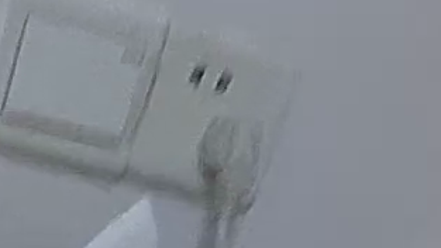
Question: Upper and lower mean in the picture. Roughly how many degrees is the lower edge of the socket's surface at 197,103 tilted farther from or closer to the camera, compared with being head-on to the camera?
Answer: 18 degrees farther

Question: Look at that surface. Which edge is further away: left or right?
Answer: right

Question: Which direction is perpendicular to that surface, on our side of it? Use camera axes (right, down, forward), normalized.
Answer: (0.43, 0.31, -0.85)

